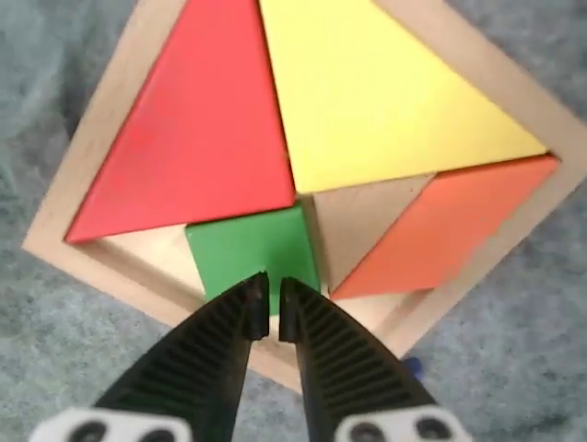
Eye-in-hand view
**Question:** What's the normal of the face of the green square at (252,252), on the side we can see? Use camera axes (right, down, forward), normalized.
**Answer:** [-0.04, 0.48, -0.88]

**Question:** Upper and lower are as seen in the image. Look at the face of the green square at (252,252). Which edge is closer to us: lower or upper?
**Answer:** Upper.

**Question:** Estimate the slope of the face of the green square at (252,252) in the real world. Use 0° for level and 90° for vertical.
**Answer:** 4 degrees.

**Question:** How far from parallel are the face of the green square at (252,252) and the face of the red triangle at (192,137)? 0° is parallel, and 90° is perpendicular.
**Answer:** 5 degrees.

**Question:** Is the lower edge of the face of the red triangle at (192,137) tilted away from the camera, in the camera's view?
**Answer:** Yes.

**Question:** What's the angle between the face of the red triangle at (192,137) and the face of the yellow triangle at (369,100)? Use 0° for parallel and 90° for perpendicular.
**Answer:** 3 degrees.

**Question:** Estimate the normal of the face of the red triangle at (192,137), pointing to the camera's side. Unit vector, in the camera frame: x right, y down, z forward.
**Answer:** [-0.05, 0.40, -0.92]

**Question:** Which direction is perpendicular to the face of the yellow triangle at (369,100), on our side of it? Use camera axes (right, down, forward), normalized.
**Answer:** [0.00, 0.38, -0.93]

